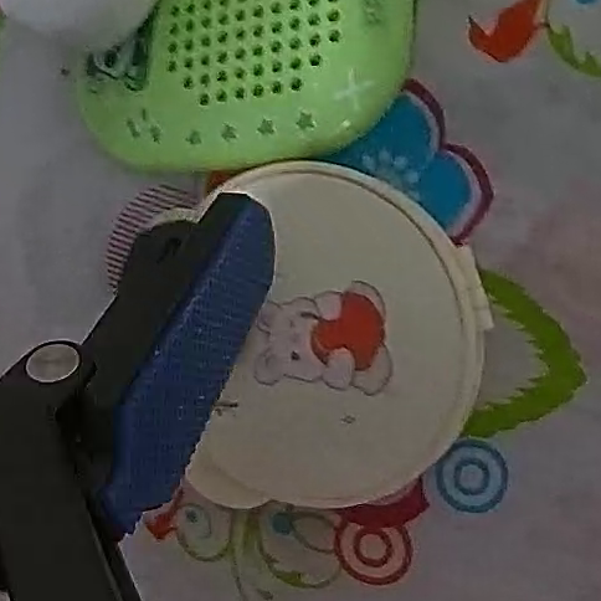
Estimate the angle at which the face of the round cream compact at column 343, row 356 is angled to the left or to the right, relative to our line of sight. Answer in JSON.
{"direction": "left", "degrees": 22}

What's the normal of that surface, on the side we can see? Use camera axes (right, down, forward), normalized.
x=-0.42, y=0.01, z=-0.91

